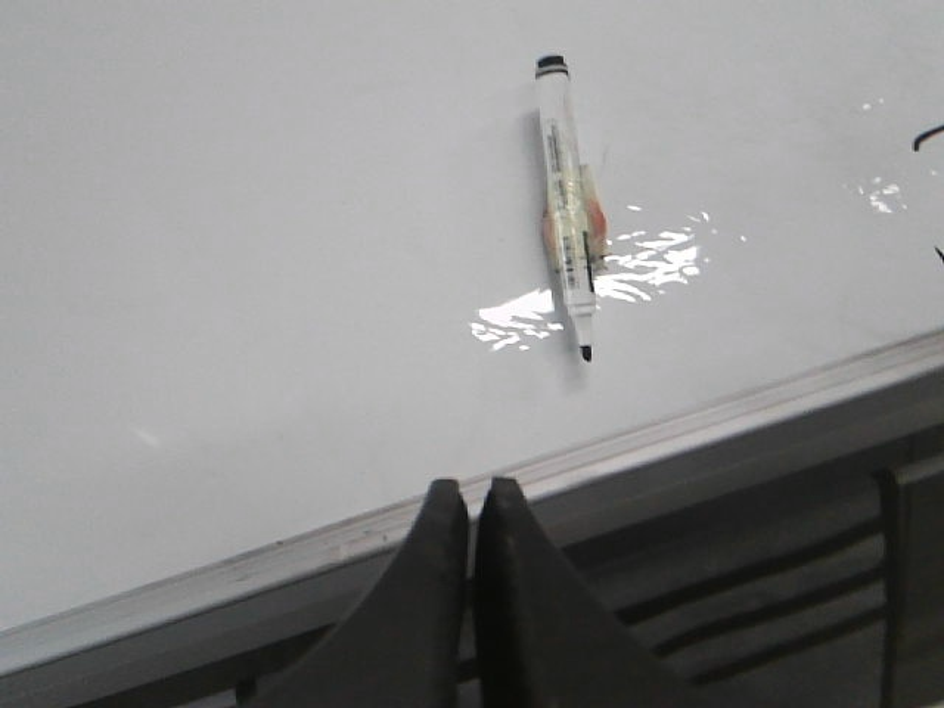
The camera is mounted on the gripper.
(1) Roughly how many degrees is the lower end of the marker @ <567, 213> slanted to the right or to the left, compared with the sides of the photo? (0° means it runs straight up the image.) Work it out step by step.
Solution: Ends: lower <586, 360>; upper <547, 56>
Result: 7° to the right
